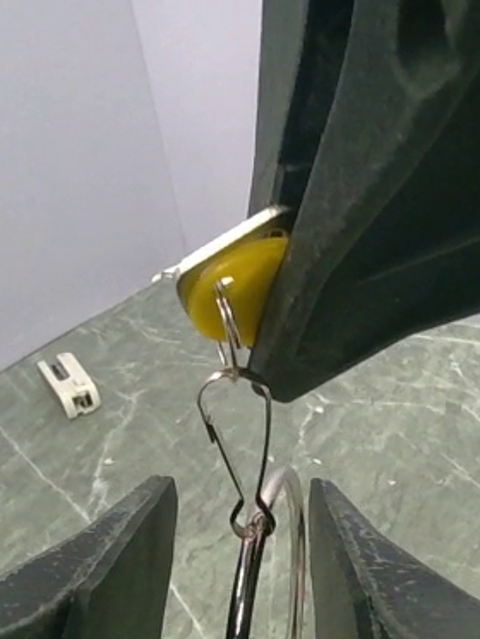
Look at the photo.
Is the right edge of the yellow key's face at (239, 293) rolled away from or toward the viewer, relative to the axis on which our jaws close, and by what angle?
Away from the viewer by 23°.
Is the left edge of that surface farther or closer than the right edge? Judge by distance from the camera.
Closer.
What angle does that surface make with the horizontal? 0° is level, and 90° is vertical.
66°.
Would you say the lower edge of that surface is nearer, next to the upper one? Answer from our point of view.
Nope.
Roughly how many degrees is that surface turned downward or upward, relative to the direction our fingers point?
Downward by 7°.
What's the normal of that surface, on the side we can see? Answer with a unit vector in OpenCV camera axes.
x=0.35, y=0.69, z=-0.63
